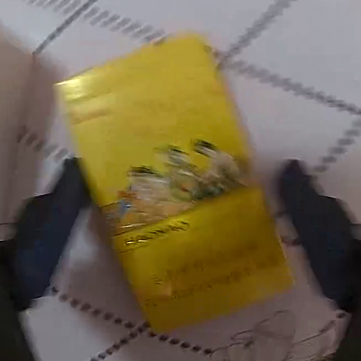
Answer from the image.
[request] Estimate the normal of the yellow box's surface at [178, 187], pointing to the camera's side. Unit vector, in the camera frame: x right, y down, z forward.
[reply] x=0.03, y=0.11, z=-0.99
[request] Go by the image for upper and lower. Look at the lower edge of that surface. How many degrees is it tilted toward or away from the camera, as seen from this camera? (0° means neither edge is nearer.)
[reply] 7 deg away
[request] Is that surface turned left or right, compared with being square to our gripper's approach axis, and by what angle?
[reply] 2 deg right
